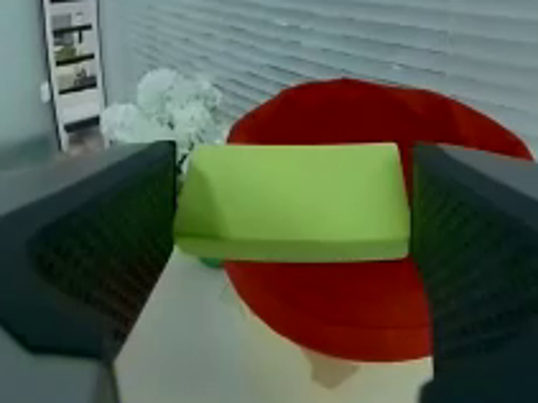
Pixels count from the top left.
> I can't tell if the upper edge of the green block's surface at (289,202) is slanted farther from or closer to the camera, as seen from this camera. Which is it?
farther
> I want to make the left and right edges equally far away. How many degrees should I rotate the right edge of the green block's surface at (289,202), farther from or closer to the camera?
turn it farther from the camera by 4°
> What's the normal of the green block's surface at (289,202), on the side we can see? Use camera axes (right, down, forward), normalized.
x=-0.11, y=-0.24, z=-0.96
